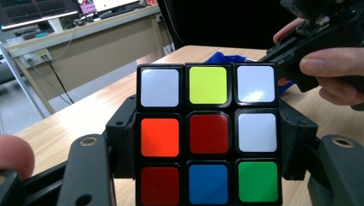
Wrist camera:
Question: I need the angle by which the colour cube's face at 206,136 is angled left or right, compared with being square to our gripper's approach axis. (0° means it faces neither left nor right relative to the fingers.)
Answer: left by 2°

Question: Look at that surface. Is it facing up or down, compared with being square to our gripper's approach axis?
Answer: up

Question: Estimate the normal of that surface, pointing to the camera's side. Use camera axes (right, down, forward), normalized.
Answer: x=-0.03, y=-0.06, z=-1.00

